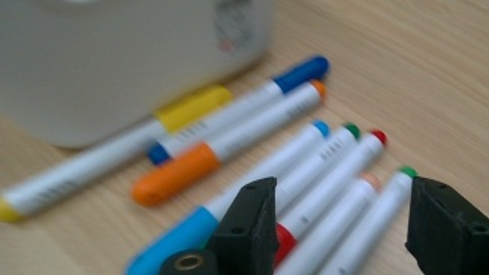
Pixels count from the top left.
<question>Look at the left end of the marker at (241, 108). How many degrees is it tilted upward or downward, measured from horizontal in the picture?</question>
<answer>Down by 30 degrees</answer>
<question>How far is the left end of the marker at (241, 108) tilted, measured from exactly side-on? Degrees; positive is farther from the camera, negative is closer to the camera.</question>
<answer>-21</answer>
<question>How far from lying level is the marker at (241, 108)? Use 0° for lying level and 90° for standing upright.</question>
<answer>0 degrees</answer>
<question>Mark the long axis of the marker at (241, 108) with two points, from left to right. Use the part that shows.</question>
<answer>(150, 160) and (327, 60)</answer>
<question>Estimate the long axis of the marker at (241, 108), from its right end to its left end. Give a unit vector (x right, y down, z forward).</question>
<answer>[-0.81, 0.51, -0.29]</answer>
